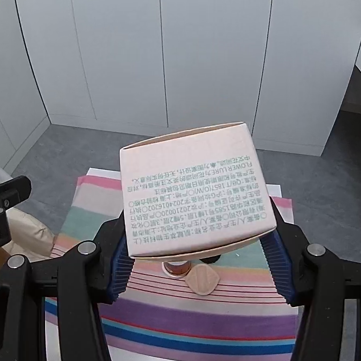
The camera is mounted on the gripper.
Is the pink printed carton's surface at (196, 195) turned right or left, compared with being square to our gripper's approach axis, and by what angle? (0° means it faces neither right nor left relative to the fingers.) left by 8°
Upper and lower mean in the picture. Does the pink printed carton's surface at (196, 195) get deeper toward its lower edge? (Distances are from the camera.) no
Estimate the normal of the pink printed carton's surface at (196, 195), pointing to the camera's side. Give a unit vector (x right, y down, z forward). (-0.16, -0.33, -0.93)
